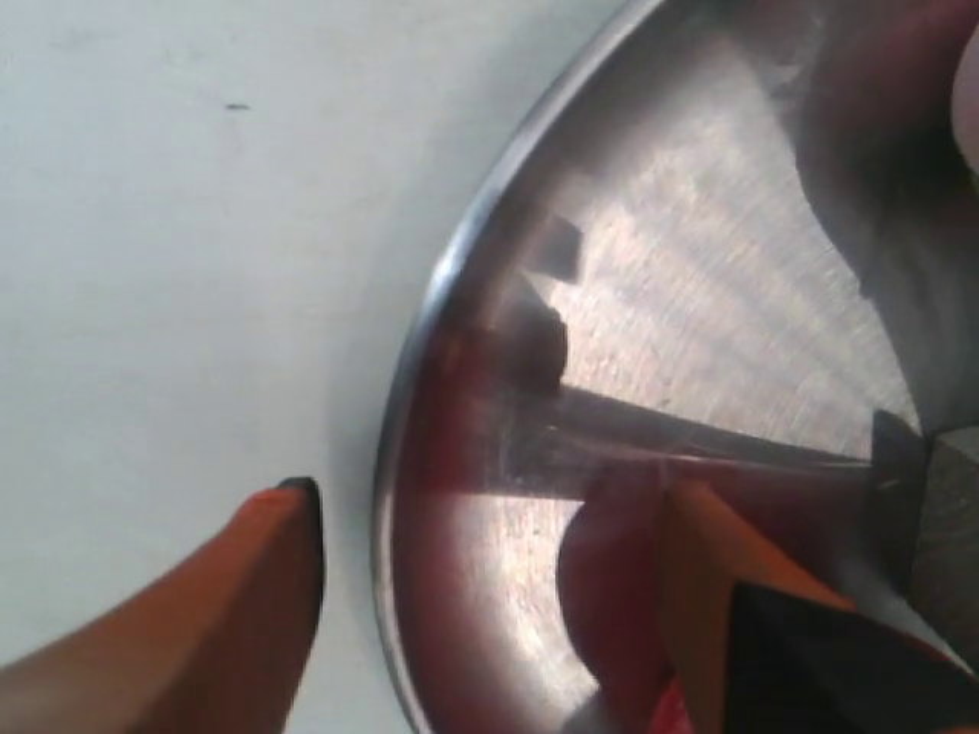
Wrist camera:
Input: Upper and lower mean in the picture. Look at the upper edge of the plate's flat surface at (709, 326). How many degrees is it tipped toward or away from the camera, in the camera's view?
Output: 21° toward the camera.
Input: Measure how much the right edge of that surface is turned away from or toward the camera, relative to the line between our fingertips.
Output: 12° away from the camera.
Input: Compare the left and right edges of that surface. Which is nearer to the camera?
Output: The left edge.
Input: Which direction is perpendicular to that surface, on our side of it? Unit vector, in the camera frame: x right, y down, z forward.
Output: [0.21, 0.36, -0.91]
